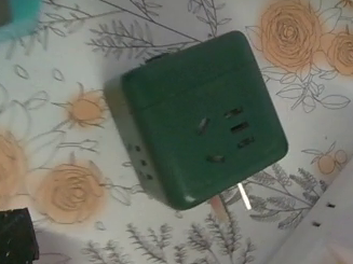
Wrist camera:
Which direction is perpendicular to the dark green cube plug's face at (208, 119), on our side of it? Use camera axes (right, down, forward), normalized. (0.30, 0.02, -0.96)
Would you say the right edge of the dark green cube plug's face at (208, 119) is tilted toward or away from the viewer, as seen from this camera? Away from the viewer.
